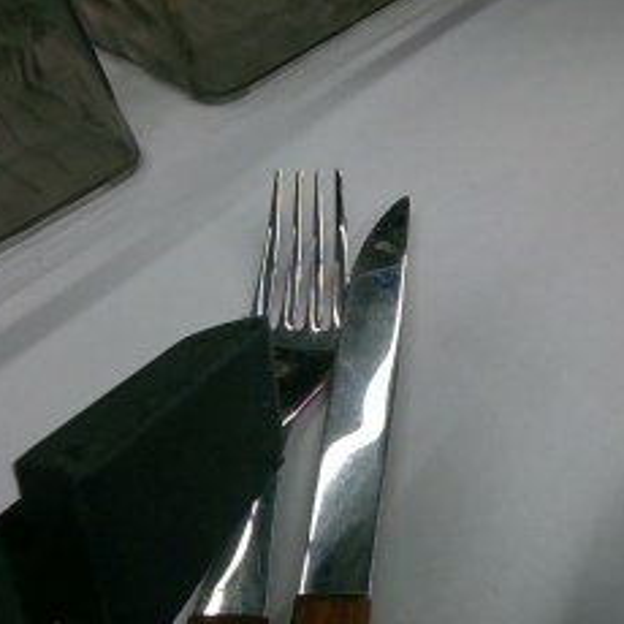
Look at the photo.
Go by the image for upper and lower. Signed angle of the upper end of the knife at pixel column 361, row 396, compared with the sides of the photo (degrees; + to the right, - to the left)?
8

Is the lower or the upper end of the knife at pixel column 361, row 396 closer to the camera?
lower

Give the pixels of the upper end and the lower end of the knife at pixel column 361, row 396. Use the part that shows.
column 390, row 196 and column 328, row 623

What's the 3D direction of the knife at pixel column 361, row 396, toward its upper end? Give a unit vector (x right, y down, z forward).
[0.17, -0.80, 0.57]

